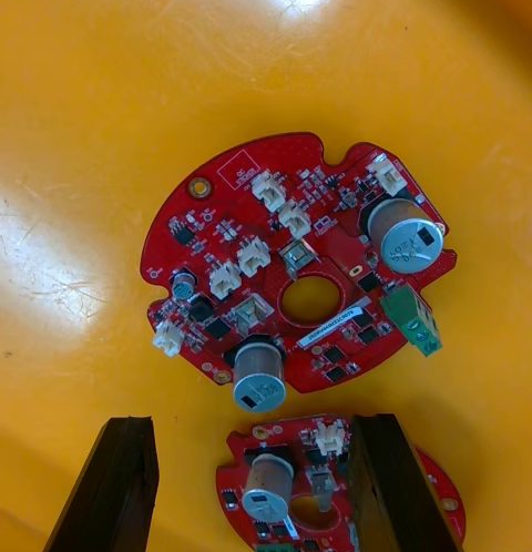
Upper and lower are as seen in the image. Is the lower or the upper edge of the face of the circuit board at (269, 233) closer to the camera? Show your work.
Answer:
Normal (right, down, forward): x=0.05, y=0.55, z=-0.84
Result: the upper edge
